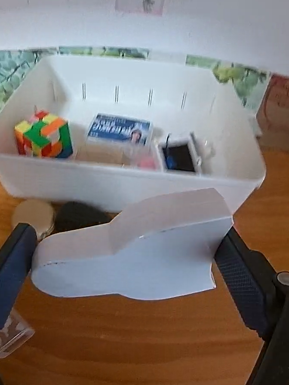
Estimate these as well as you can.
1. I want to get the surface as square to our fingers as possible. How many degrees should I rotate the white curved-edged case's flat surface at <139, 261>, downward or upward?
Turn it up by 7 degrees.
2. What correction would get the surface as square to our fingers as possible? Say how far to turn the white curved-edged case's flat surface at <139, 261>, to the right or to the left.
Turn it left by 4 degrees.
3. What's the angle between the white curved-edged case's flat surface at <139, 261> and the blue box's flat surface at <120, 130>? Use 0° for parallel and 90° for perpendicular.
66 degrees.
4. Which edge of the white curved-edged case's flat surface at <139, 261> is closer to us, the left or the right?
Left.
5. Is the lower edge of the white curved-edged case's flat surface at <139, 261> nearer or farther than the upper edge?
Farther.
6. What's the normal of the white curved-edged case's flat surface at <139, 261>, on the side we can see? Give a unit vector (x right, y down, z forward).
x=0.14, y=0.50, z=-0.86
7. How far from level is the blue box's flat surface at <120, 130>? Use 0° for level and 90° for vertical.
1 degree.
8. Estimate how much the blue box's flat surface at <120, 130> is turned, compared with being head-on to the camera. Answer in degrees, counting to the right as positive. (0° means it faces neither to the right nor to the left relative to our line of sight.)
3
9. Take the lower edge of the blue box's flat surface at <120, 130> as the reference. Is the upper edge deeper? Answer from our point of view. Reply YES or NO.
YES
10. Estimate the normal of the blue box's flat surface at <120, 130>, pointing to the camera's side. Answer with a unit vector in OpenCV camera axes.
x=0.10, y=-0.59, z=-0.81
